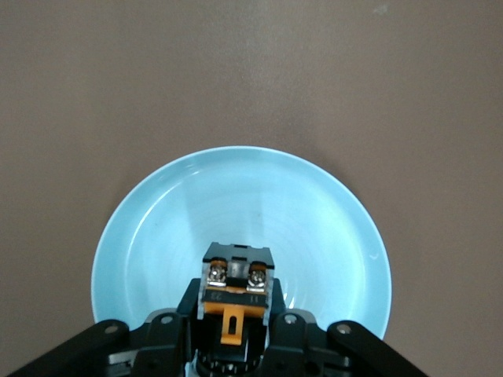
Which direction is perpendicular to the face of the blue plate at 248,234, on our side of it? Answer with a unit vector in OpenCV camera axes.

[-0.03, 0.10, -0.99]

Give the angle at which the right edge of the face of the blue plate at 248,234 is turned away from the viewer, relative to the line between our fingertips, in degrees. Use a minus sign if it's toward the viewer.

-1

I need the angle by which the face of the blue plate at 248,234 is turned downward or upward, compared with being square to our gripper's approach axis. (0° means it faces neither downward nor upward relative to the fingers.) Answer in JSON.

{"direction": "down", "degrees": 1}

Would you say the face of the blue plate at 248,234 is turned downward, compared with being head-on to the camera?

Yes

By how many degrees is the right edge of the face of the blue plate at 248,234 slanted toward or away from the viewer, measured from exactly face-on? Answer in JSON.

{"direction": "toward", "degrees": 3}

